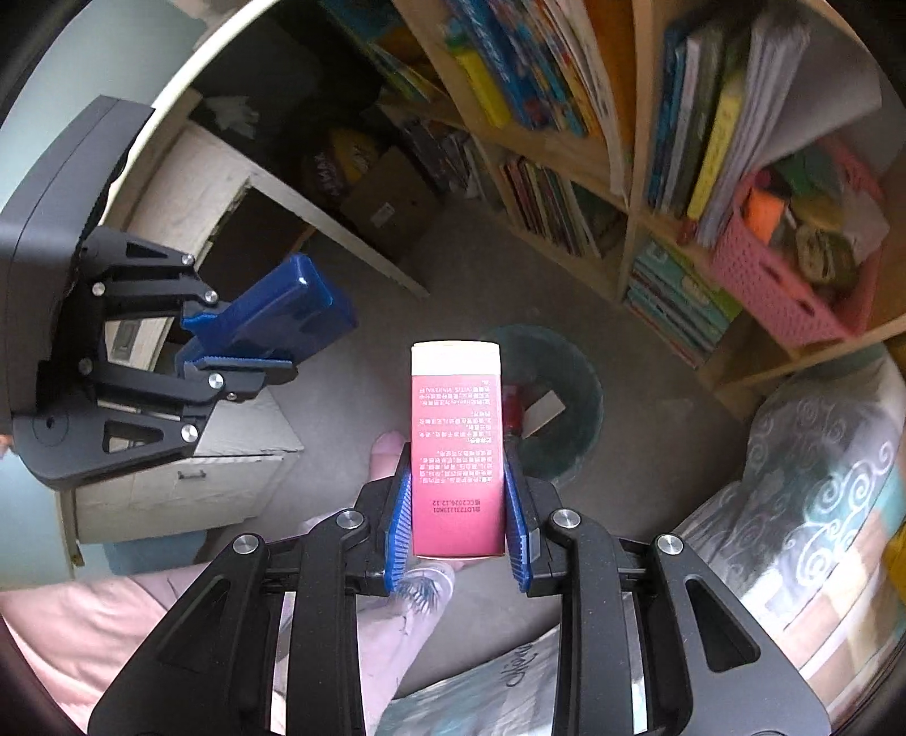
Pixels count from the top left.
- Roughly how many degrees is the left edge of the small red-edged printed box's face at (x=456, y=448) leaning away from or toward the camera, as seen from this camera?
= 1 deg away
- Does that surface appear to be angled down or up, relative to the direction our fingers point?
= up
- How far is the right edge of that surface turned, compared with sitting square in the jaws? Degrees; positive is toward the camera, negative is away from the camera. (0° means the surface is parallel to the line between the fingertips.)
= 1
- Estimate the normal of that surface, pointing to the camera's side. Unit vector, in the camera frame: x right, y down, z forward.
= [-0.03, -0.28, -0.96]
